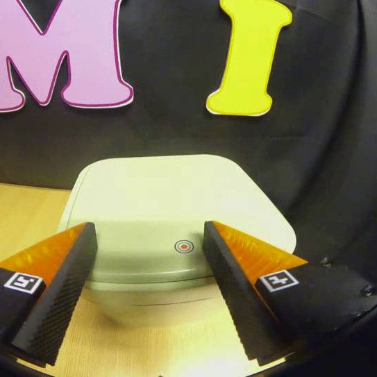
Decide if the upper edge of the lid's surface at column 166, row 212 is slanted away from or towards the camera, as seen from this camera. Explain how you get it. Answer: Normal (right, down, forward): [0.07, -0.81, -0.58]
Result: away
